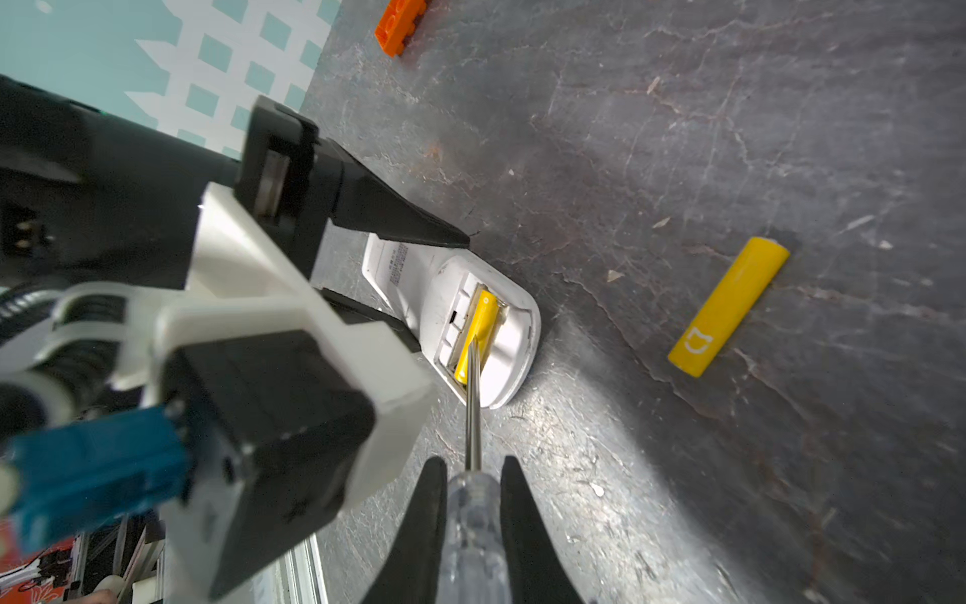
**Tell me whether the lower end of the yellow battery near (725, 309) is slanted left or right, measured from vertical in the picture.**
left

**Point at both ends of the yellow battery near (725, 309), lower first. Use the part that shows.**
(681, 369) and (775, 241)

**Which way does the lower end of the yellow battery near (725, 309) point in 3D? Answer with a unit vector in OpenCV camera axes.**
[-0.49, 0.84, 0.25]

